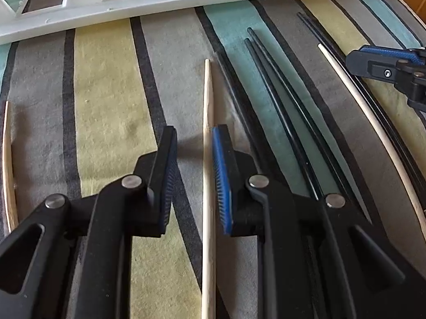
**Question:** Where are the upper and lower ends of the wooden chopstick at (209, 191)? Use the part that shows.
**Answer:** (207, 59) and (208, 318)

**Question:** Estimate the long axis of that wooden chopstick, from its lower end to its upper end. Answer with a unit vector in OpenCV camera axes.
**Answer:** [-0.02, -0.95, 0.32]

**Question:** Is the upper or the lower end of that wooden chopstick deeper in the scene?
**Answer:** The upper end.

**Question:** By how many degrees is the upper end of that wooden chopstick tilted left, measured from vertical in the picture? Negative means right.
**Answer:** 0

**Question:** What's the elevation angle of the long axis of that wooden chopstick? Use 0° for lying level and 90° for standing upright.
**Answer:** 0 degrees.

